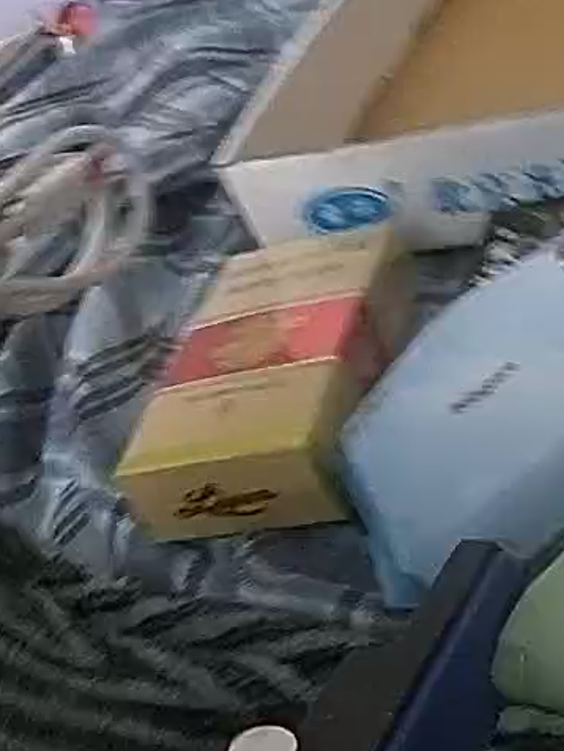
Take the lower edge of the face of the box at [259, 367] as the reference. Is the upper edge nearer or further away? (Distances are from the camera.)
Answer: further away
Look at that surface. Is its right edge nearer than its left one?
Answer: yes
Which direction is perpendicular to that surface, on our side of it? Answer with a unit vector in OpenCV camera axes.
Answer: x=-0.43, y=-0.73, z=-0.52
